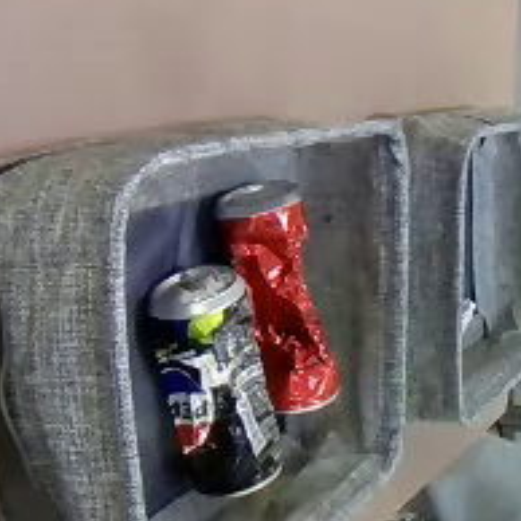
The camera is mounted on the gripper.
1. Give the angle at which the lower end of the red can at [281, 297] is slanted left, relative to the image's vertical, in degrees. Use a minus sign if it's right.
-13
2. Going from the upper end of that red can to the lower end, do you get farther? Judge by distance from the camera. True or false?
true
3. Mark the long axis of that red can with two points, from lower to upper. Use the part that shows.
[309, 411] and [256, 182]
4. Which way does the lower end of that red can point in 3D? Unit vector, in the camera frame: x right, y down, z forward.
x=0.22, y=0.91, z=0.34
